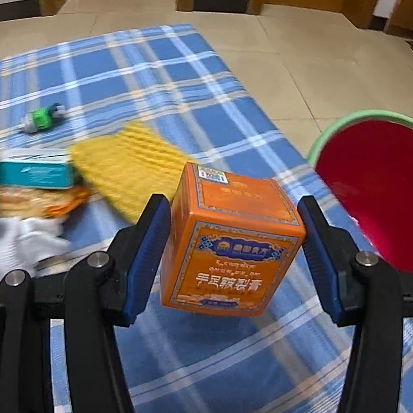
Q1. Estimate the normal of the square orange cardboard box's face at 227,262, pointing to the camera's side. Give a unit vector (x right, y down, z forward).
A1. (0.02, 0.54, -0.84)

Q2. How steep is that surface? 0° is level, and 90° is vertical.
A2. 63 degrees

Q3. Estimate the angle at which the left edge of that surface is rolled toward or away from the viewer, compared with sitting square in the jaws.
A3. 6 degrees toward

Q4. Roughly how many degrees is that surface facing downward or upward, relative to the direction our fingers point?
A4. 2 degrees down

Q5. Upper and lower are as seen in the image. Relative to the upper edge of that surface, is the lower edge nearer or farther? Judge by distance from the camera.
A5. farther

